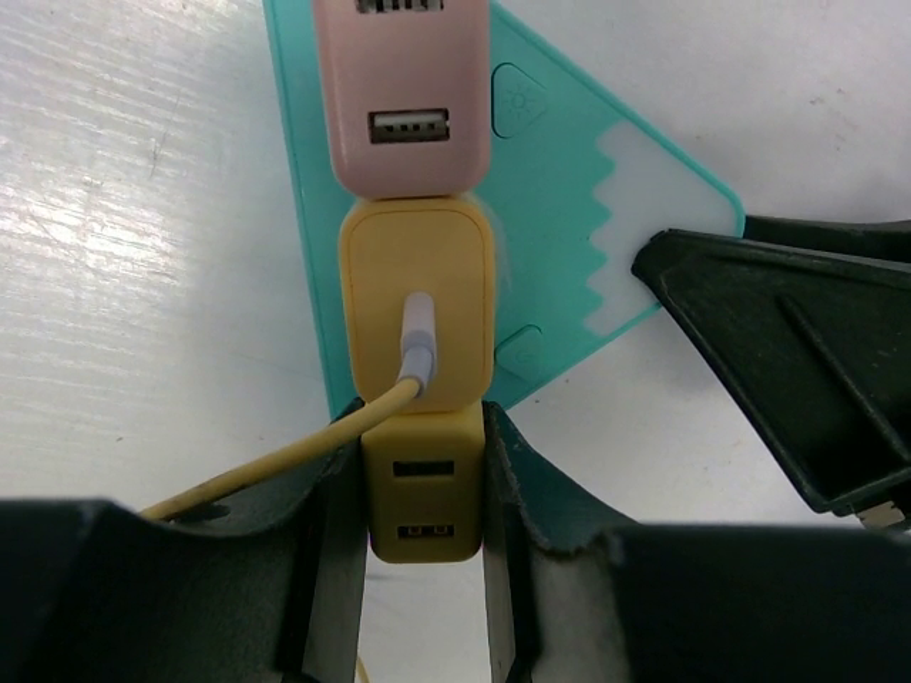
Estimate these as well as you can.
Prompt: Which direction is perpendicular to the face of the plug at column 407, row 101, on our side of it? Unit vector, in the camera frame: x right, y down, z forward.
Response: x=0.09, y=0.45, z=-0.89

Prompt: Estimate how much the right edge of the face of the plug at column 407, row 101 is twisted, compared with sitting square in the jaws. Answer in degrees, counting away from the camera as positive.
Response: 5

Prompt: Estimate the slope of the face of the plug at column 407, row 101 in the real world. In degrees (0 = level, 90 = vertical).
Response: 11 degrees

